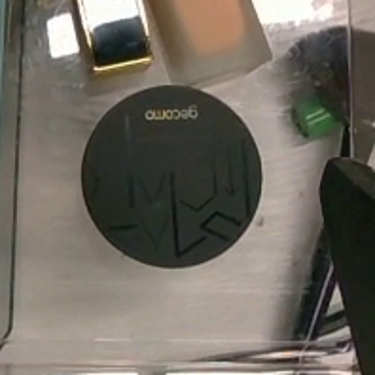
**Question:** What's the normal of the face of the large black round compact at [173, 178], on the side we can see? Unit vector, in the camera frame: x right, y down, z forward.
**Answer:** [0.14, -0.04, -0.99]

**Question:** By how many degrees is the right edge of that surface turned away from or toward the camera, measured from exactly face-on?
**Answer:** 7 degrees away

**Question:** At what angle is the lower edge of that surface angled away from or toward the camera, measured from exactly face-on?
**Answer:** 3 degrees toward

